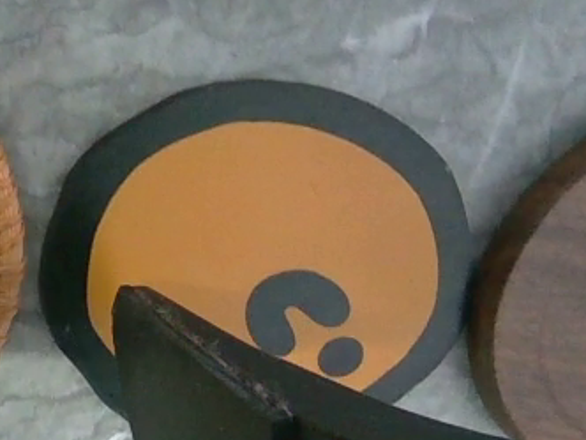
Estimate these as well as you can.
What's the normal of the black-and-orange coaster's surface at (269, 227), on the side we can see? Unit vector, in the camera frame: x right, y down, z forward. (0.43, 0.30, -0.85)
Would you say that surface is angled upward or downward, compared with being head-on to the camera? downward
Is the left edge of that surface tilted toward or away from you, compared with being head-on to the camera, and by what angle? toward me by 26°
